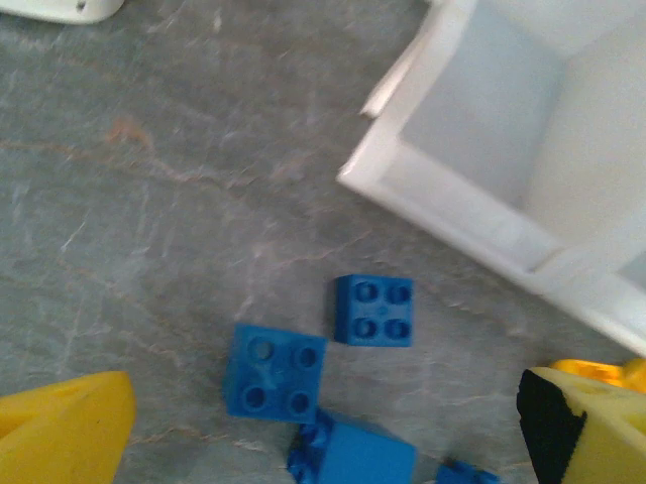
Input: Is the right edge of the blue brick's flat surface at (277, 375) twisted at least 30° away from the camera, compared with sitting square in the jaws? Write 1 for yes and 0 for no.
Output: 0
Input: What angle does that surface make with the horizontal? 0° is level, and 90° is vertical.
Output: 5°.
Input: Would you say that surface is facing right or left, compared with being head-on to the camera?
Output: Right.
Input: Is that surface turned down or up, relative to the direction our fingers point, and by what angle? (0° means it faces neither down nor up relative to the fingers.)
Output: 38° up.
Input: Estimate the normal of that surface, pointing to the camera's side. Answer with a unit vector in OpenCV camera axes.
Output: (0.33, -0.21, -0.92)
